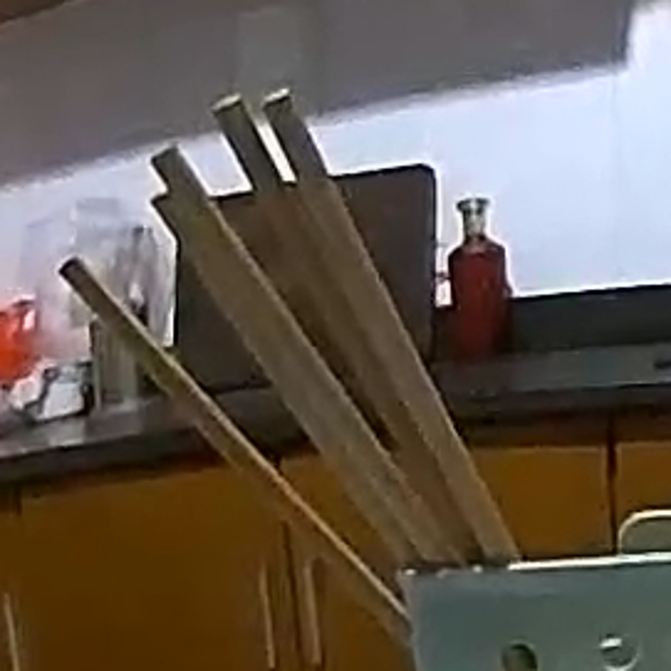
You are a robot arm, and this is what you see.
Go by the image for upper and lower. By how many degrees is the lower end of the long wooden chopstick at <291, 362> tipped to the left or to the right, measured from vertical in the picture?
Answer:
33° right.
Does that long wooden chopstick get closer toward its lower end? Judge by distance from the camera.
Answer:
No.
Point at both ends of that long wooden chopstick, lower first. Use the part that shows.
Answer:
<432, 571> and <156, 153>
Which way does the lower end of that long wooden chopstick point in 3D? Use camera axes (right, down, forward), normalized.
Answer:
[0.54, 0.81, 0.21]
